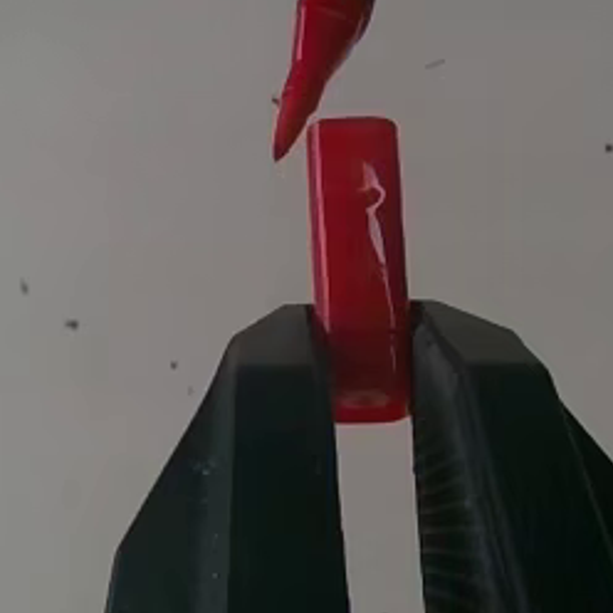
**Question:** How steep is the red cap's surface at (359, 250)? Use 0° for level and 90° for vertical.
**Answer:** 26 degrees

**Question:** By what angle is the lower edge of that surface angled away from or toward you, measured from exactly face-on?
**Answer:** Toward by 22 degrees

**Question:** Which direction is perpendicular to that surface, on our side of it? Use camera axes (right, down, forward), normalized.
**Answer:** x=-0.04, y=-0.32, z=-0.95

